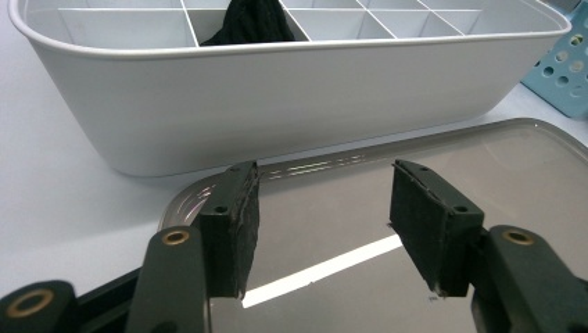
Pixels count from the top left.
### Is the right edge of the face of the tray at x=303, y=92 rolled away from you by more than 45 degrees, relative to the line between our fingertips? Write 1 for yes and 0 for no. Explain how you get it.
Normal (right, down, forward): [0.35, 0.80, -0.48]
Line between the fingertips: [1.00, 0.00, 0.00]
Result: 0

